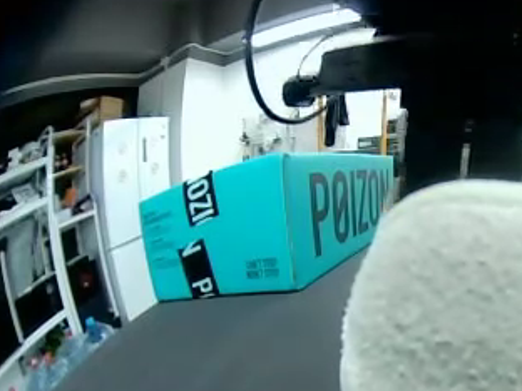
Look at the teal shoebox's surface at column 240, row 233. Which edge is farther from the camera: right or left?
the left edge
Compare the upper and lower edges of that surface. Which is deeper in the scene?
the lower edge
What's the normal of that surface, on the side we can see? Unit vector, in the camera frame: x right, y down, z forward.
x=-0.57, y=0.10, z=-0.81
